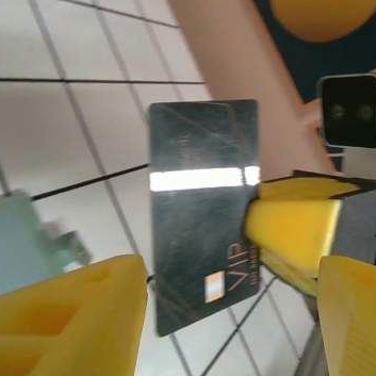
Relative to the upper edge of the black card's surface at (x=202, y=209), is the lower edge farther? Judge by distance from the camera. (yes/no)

Yes

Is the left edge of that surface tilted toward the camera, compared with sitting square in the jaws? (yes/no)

Yes

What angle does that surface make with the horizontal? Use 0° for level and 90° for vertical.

36°

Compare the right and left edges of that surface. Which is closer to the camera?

Left

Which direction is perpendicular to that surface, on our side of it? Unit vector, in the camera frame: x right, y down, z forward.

[0.58, 0.16, -0.80]

